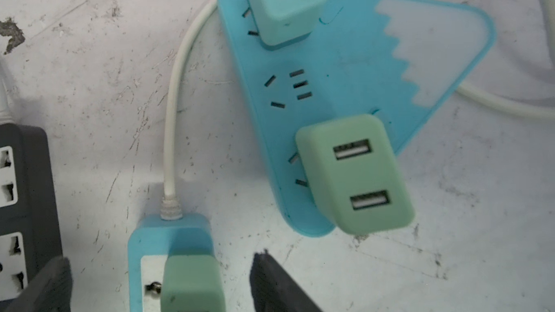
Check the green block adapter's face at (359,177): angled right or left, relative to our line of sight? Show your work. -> Normal (right, down, forward): (0.10, 0.06, -0.99)
Result: right
